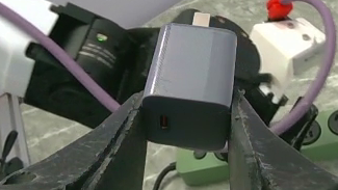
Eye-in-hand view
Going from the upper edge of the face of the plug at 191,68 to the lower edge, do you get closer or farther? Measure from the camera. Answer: Closer.
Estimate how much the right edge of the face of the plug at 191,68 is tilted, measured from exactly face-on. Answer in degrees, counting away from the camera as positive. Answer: 4
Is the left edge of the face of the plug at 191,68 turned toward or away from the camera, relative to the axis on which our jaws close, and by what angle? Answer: Toward by 4 degrees.
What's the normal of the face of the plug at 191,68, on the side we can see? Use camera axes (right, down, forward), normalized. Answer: x=0.00, y=-0.55, z=-0.84
